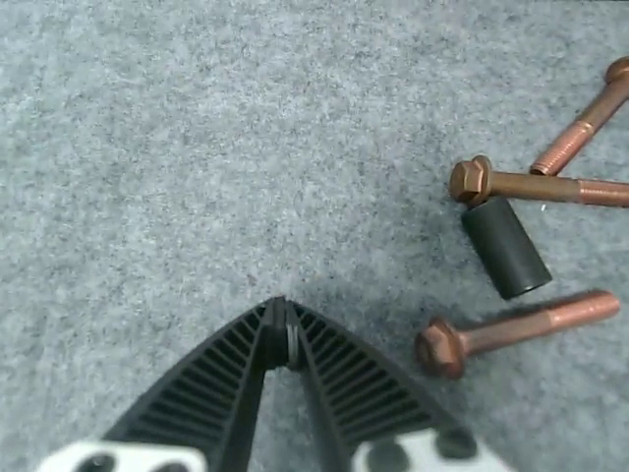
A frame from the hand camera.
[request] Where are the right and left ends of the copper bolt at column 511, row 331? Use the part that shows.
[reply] column 618, row 299 and column 417, row 357
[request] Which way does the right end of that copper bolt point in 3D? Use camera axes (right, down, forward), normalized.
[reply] (0.95, -0.19, 0.25)
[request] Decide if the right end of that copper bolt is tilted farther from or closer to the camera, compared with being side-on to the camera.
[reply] Farther.
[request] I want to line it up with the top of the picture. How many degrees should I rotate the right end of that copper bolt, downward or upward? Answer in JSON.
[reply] {"turn": "down", "degrees": 16}
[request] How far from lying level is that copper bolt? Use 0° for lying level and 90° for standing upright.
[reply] 8°.
